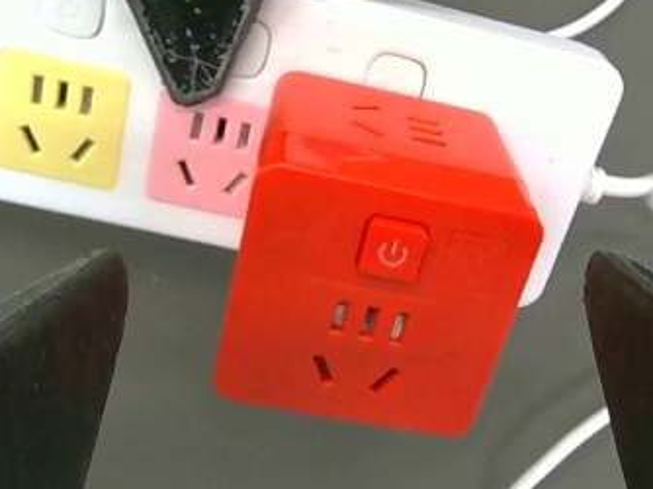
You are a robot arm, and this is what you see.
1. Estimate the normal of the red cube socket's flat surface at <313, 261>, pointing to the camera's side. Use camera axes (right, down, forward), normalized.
(0.00, 0.49, -0.87)
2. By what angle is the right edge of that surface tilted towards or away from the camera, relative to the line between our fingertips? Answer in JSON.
{"direction": "away", "degrees": 2}
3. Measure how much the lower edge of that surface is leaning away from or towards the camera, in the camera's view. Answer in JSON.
{"direction": "away", "degrees": 31}
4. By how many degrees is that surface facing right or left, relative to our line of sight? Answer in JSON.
{"direction": "left", "degrees": 1}
